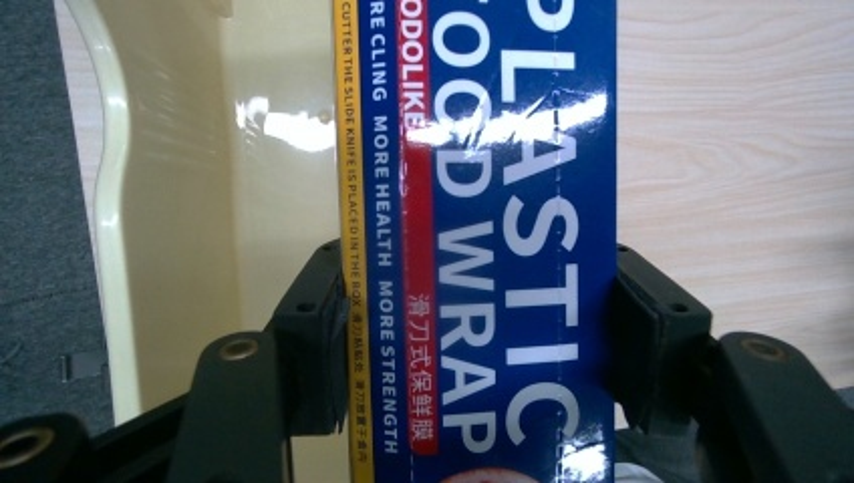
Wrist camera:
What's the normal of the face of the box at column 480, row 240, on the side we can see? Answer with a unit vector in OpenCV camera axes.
(0.10, 0.05, -0.99)

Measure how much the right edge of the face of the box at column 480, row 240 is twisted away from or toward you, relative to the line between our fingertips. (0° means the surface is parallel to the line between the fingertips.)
6 deg away

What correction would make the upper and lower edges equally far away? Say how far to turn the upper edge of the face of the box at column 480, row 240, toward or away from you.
turn it 3 deg away from me

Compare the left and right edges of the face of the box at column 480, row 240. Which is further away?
right

